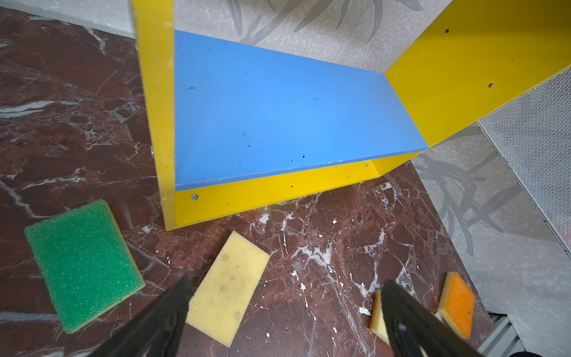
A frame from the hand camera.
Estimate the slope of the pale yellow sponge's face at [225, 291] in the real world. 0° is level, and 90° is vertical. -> 0°.
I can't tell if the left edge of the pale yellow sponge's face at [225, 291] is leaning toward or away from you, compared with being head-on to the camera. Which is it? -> Toward me.
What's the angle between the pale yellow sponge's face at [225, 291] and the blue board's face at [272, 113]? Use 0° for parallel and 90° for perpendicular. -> 1°.
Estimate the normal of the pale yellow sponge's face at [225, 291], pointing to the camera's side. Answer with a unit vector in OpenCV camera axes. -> x=0.44, y=-0.43, z=-0.79
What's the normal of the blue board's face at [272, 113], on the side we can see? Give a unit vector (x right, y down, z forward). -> x=0.43, y=-0.43, z=-0.80
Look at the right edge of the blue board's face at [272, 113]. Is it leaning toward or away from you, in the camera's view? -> Away from me.
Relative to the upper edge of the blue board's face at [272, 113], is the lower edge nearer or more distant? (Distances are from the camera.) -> Nearer.
